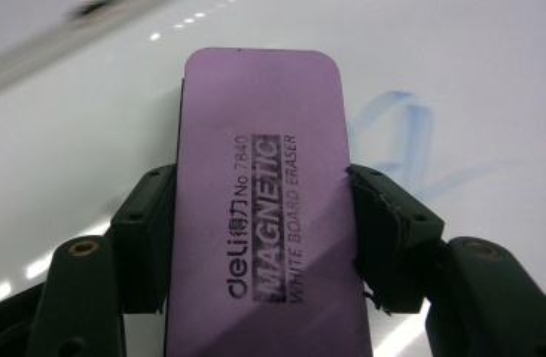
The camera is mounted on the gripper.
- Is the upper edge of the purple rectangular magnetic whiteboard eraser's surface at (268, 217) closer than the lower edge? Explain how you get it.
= Normal (right, down, forward): (0.17, -0.32, -0.93)
Result: nope
